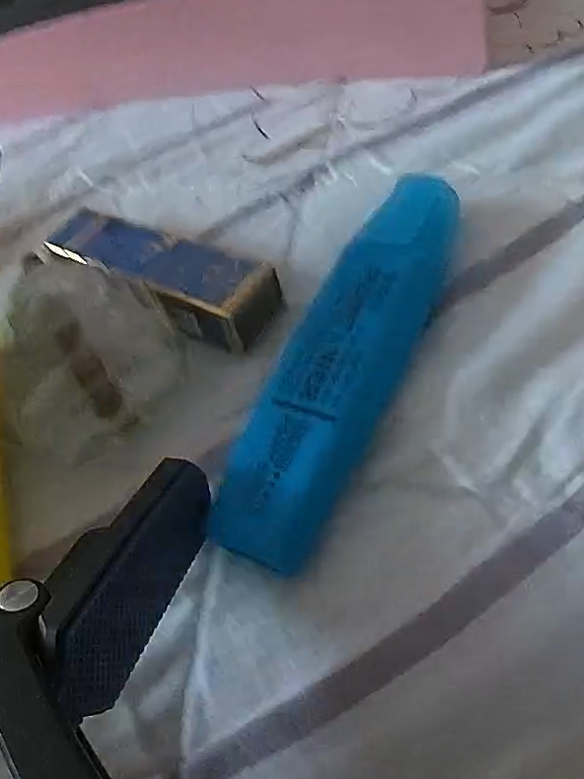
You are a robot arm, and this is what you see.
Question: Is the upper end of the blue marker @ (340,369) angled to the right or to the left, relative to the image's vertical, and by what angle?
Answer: 28 degrees right

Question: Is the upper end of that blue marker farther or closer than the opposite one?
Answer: Farther

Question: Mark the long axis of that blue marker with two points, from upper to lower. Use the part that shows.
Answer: (446,181) and (241,559)

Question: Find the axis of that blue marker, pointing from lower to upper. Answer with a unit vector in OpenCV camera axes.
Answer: x=0.47, y=-0.81, z=0.35

